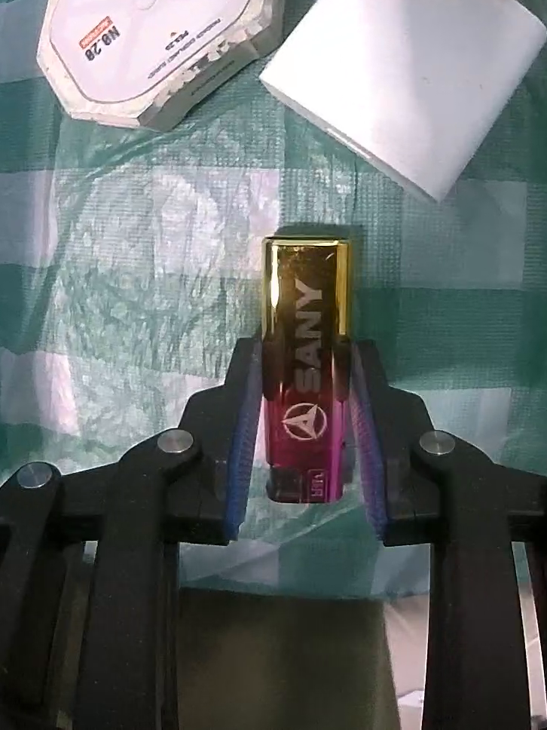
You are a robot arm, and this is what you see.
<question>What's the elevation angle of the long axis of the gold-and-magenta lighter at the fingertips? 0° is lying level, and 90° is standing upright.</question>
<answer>3 degrees</answer>
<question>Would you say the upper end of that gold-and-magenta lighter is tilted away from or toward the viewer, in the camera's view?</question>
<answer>toward</answer>
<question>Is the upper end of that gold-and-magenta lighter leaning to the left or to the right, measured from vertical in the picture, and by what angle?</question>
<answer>0 degrees</answer>
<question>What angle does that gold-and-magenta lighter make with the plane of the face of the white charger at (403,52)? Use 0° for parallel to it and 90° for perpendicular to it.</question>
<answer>3 degrees</answer>
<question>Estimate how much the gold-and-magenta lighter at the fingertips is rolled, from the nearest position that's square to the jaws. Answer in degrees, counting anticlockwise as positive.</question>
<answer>0</answer>
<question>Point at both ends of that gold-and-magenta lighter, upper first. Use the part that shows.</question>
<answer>(306,237) and (304,502)</answer>
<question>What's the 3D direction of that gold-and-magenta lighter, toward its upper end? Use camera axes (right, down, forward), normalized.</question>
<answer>x=-0.01, y=-0.95, z=-0.32</answer>
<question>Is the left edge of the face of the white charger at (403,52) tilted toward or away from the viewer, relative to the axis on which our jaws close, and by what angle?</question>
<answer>away by 5 degrees</answer>
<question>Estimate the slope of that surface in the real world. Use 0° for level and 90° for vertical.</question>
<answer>0 degrees</answer>
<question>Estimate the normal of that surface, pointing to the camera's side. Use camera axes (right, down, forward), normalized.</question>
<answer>x=-0.14, y=0.37, z=-0.92</answer>
